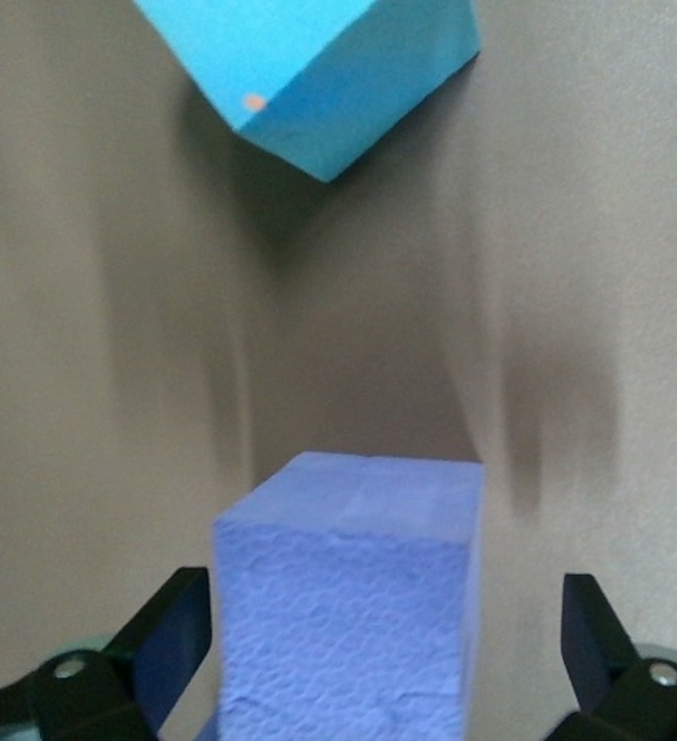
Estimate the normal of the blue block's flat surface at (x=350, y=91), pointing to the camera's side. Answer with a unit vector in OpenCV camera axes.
x=0.59, y=0.80, z=-0.10
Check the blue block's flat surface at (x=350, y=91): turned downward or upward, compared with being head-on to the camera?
Downward.
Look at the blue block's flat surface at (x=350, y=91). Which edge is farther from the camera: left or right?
The right edge.
